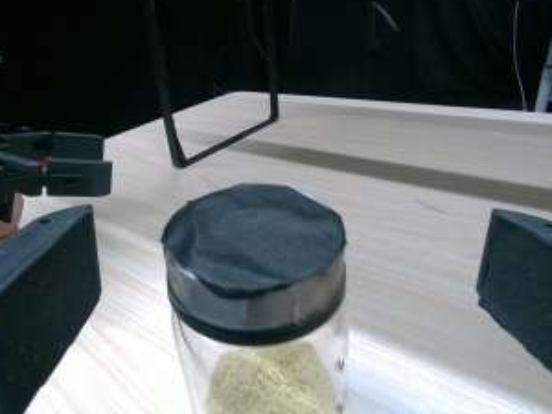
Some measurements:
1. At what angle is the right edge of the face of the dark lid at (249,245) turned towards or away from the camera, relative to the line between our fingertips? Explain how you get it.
Normal (right, down, forward): (-0.02, -0.85, -0.52)
Line between the fingertips: (1.00, 0.00, 0.07)
Result: 4° towards
